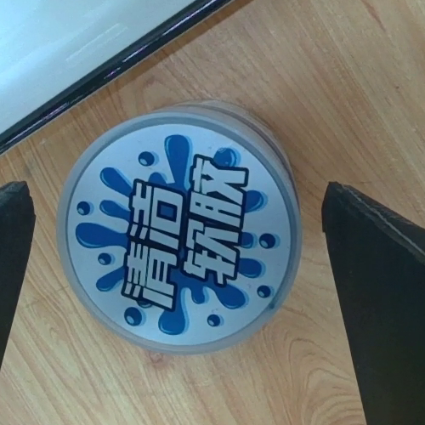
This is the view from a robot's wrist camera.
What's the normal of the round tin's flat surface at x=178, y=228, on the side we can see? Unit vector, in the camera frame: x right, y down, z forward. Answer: (-0.10, 0.23, -0.97)
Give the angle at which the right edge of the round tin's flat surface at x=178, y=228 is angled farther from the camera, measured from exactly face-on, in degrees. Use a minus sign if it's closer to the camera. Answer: -9
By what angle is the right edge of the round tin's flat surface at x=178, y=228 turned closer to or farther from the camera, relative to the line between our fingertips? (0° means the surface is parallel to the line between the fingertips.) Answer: closer by 8 deg
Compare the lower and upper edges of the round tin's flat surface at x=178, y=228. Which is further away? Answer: lower
